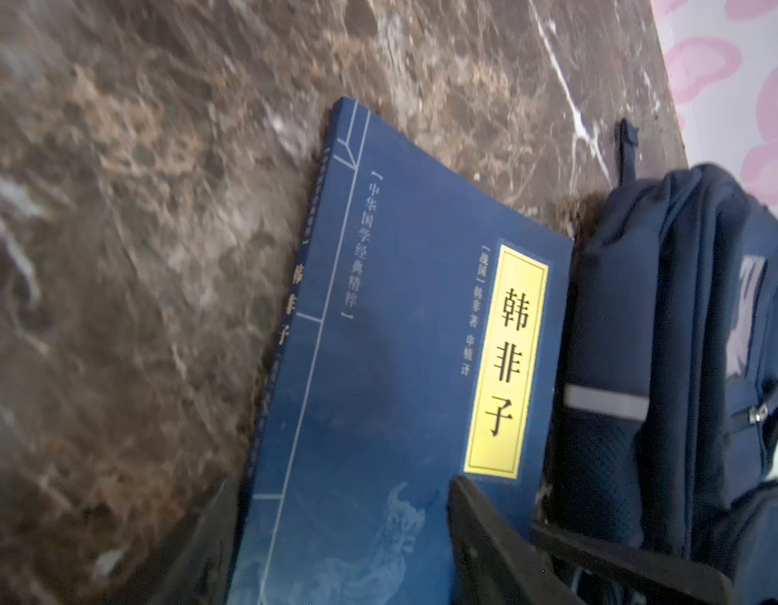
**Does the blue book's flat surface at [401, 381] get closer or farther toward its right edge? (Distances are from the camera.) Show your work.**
Normal (right, down, forward): [0.59, -0.01, -0.81]
Result: farther

